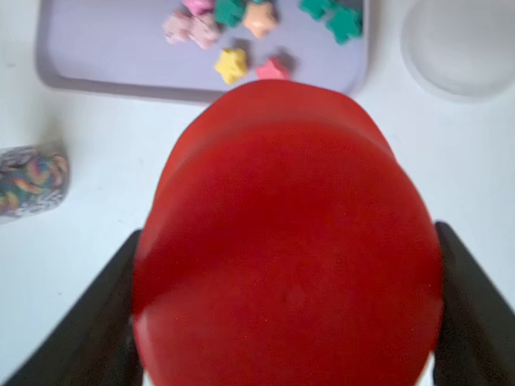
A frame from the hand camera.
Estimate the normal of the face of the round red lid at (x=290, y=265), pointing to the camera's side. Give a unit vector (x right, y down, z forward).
x=0.04, y=0.30, z=-0.95
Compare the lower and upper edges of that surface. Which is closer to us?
The upper edge.
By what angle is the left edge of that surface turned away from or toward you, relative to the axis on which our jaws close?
Toward me by 5 degrees.
